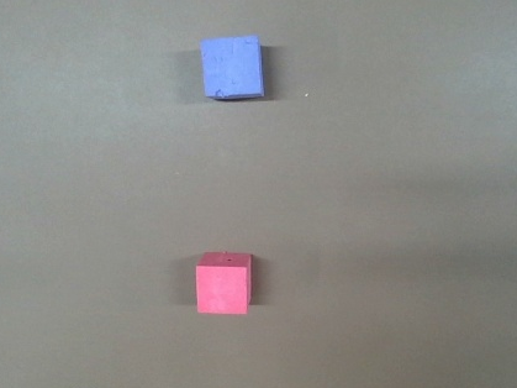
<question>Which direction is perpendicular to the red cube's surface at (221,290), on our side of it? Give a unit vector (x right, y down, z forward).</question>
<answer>x=-0.11, y=0.15, z=-0.98</answer>
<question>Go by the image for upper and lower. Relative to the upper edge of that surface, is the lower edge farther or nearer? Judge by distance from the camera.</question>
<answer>farther</answer>
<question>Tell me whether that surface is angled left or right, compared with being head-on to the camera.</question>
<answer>left</answer>
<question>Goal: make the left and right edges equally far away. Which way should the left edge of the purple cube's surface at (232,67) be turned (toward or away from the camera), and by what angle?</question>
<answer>turn it 7° toward the camera</answer>
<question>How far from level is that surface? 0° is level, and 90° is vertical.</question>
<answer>0°</answer>
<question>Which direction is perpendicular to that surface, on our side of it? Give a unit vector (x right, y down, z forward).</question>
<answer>x=-0.07, y=0.14, z=-0.99</answer>
